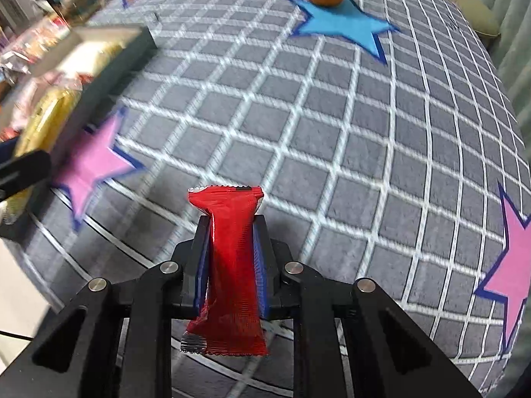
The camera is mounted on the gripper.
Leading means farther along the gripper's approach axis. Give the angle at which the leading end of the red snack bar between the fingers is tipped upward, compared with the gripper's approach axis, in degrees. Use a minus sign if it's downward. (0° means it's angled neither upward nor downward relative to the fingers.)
45
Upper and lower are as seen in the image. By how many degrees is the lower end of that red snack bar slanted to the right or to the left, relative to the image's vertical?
0 degrees
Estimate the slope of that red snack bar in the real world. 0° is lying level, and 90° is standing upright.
4 degrees
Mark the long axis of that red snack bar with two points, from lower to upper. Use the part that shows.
(230, 355) and (231, 186)
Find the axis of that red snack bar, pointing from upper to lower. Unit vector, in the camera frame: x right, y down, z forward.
[0.05, 0.93, -0.35]
